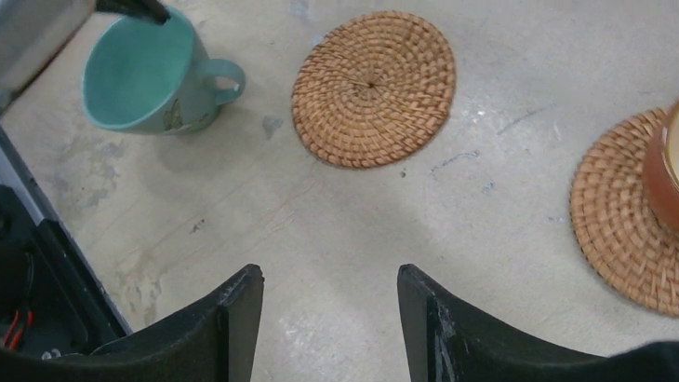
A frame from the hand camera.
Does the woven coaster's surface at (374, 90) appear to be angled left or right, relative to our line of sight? Left.
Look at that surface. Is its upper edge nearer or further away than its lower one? Further away.
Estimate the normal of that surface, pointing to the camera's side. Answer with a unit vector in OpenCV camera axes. (-0.35, -0.30, -0.89)
